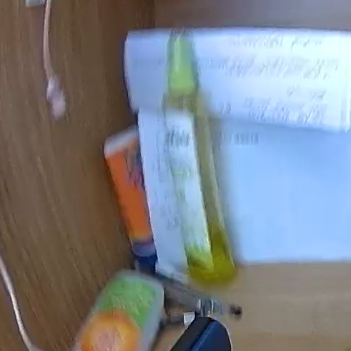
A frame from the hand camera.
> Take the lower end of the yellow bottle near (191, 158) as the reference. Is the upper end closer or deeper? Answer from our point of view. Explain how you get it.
Ends: upper (180, 32); lower (214, 283)
Axis, lower to upper (right, down, forward): [-0.16, -0.95, -0.28]
Result: Closer.
